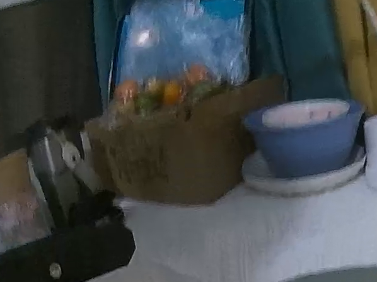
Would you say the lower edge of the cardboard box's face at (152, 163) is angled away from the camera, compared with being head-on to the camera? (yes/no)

yes

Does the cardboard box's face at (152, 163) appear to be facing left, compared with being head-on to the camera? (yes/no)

yes

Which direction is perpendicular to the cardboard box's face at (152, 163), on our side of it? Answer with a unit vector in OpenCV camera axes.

[-0.66, 0.37, -0.65]

